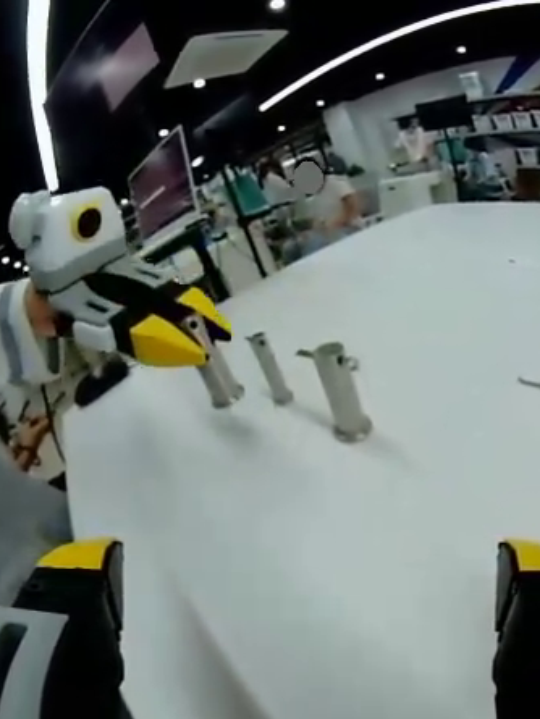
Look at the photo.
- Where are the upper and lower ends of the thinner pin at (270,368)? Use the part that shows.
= (255,333) and (286,404)
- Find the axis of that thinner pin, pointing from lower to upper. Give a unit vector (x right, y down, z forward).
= x=-0.36, y=-0.83, z=-0.42
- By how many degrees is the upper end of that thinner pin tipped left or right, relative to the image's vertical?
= Left by 24°
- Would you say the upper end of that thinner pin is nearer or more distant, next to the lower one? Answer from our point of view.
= Nearer
